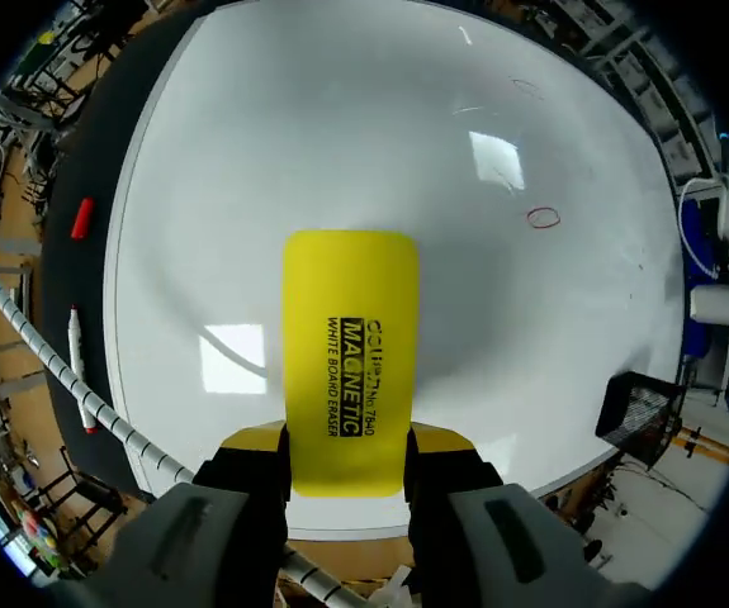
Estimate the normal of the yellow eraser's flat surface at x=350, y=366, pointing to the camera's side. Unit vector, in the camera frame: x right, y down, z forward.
[0.09, -0.01, -1.00]
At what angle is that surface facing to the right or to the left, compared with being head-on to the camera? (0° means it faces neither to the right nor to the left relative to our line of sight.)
2° right
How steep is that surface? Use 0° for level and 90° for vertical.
2°
